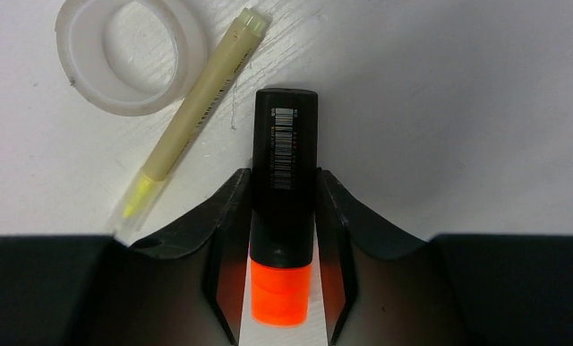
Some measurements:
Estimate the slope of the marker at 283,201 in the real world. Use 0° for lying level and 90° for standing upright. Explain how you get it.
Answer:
Ends: lower 278,326; upper 287,89
Axis, upper to lower (right, down, forward): x=-0.04, y=0.94, z=0.34
Up: x=-0.12, y=0.39, z=-0.91
Result: 4°
